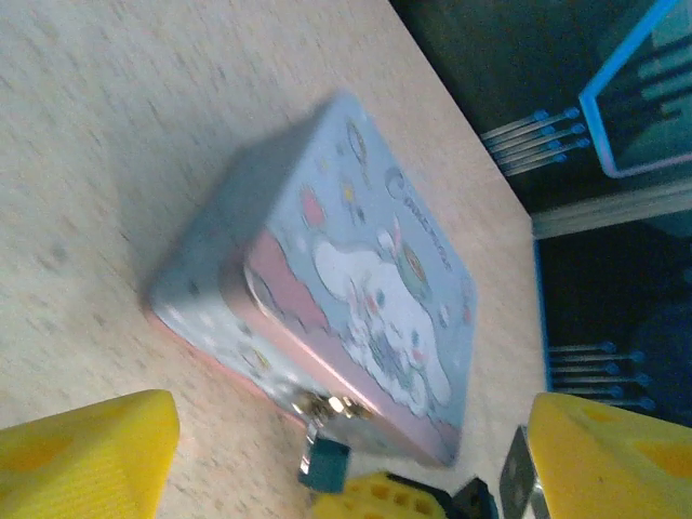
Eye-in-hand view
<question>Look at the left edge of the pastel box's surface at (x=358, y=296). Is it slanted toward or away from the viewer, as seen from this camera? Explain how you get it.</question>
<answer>Normal (right, down, forward): (0.78, -0.18, -0.60)
Result: Toward the viewer</answer>
